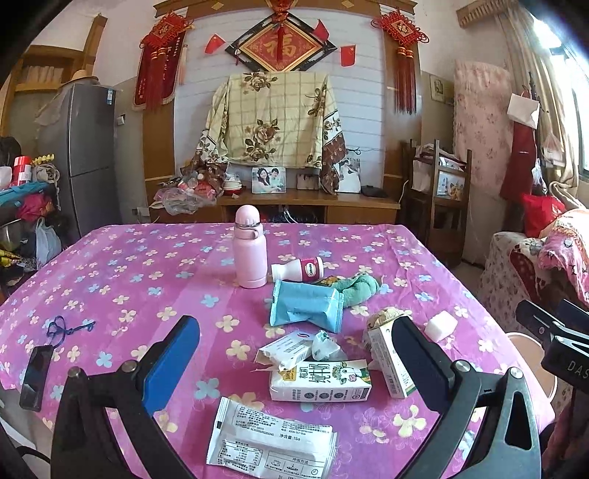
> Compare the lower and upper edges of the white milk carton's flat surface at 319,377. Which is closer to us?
lower
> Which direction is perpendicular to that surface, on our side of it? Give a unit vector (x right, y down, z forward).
[0.01, -0.93, -0.36]
